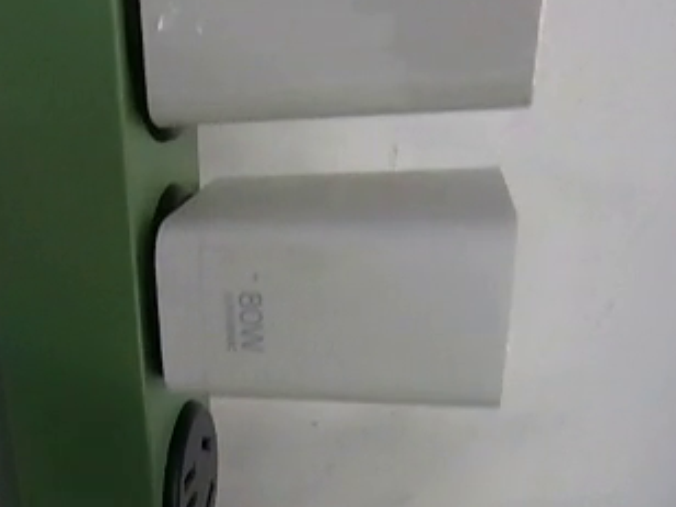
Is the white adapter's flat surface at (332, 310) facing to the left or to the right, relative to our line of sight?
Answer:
left
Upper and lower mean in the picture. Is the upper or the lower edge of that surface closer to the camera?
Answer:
upper
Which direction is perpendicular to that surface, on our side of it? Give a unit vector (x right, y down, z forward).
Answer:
[-0.18, 0.19, -0.97]
